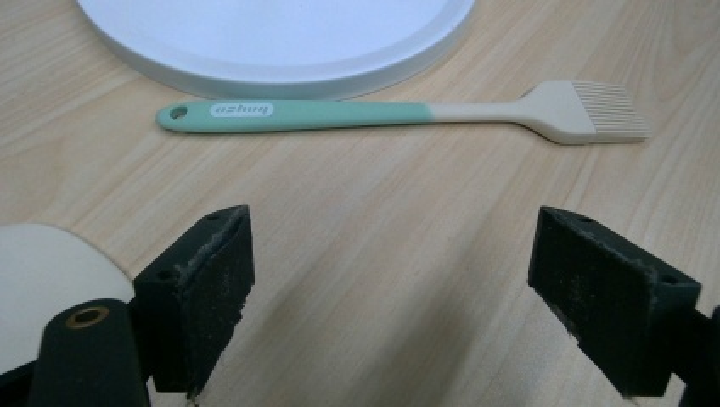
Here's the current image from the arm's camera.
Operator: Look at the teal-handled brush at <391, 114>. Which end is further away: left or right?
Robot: Right.
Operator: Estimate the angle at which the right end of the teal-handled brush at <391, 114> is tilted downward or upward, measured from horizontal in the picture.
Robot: Up by 1°.
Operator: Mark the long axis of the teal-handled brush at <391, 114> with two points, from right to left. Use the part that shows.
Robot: <652, 109> and <156, 119>
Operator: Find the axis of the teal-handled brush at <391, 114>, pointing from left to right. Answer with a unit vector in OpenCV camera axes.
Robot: (0.99, -0.05, 0.10)
